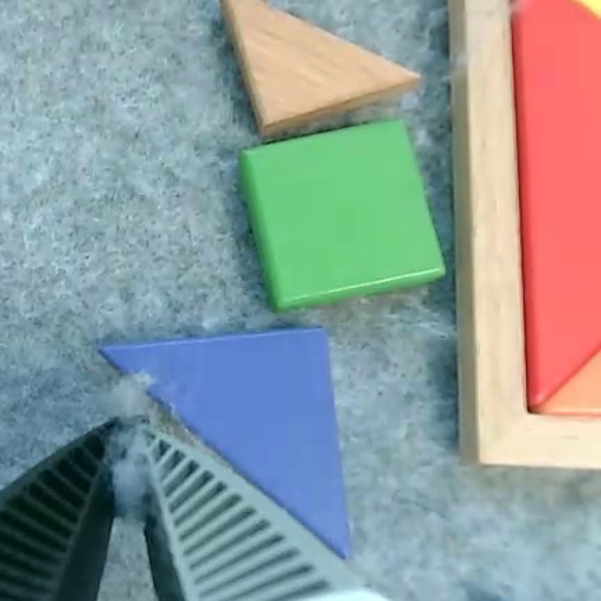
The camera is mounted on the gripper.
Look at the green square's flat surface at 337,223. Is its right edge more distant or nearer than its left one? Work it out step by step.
Normal (right, down, forward): x=0.18, y=-0.19, z=-0.97
Result: more distant
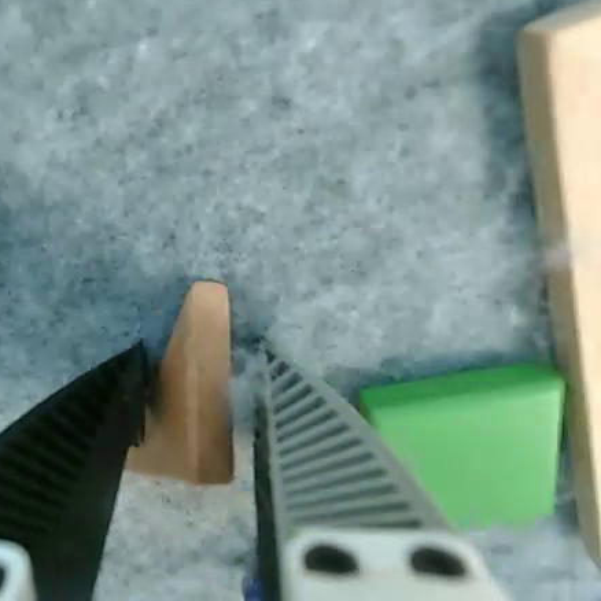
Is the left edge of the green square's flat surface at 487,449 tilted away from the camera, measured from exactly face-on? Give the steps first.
Normal (right, down, forward): x=0.23, y=0.47, z=-0.85
Result: no
